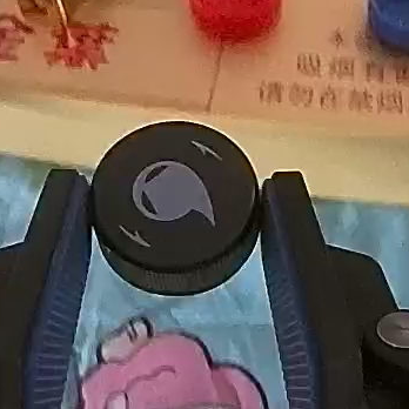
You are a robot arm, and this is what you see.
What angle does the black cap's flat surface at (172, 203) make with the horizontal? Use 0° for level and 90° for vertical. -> 9°.
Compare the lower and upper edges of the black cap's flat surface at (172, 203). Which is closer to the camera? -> Lower.
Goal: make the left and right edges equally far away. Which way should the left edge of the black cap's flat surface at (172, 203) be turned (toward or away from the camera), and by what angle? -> Turn it 2° toward the camera.
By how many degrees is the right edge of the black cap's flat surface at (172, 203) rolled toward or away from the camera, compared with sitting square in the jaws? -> 2° toward.
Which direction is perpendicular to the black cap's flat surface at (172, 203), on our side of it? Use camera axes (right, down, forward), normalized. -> [0.01, -0.37, -0.93]
